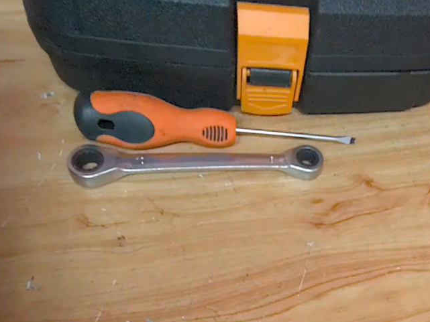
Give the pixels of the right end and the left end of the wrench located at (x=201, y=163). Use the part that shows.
(x=322, y=161) and (x=67, y=165)
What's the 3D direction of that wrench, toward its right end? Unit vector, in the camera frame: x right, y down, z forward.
x=1.00, y=-0.05, z=0.04
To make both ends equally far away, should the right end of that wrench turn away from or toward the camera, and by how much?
turn it toward the camera by 1°
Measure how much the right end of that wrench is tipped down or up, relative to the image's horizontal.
up by 1°
